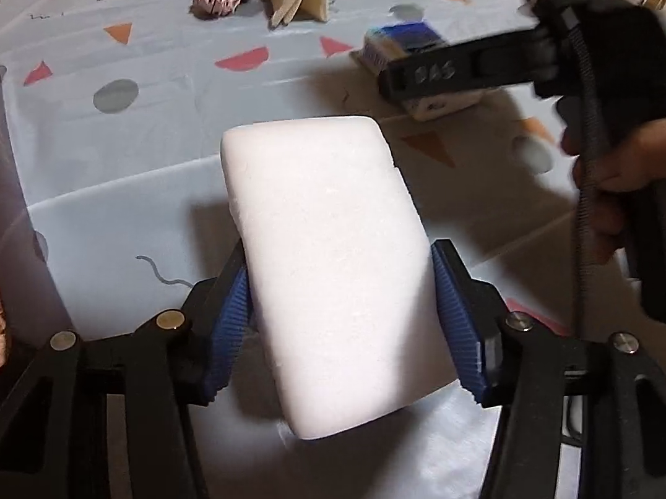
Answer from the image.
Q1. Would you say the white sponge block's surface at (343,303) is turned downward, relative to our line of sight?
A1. nope

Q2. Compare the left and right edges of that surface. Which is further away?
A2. the right edge

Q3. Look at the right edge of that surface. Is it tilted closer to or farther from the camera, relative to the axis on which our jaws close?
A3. farther from the camera

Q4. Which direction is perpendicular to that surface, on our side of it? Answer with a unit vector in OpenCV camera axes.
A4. [0.21, -0.29, -0.93]

